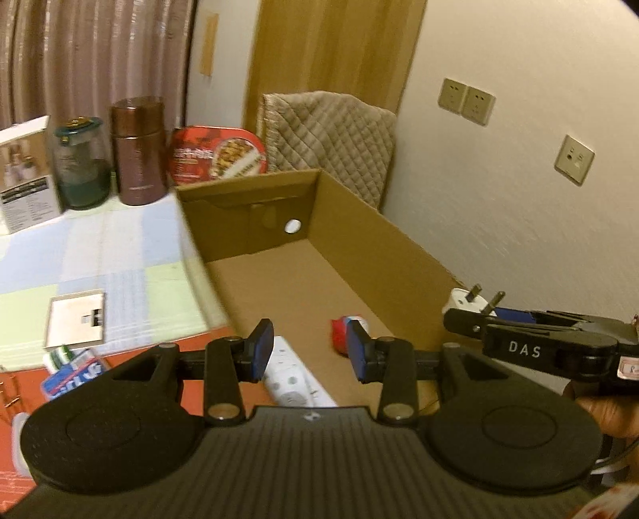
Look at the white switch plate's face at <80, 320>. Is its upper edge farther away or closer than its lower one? farther away
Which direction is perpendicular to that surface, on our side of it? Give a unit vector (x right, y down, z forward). x=0.20, y=-0.76, z=-0.62
